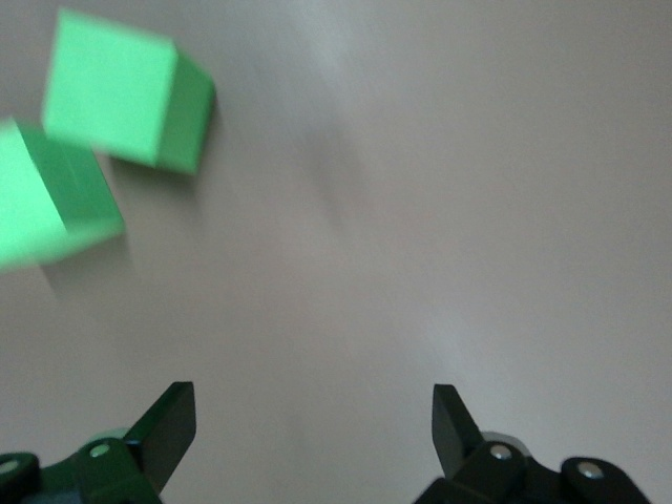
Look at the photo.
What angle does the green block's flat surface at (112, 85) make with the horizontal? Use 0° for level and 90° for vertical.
1 deg
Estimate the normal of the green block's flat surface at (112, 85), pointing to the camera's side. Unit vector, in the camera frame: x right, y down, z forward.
x=-0.01, y=0.13, z=-0.99
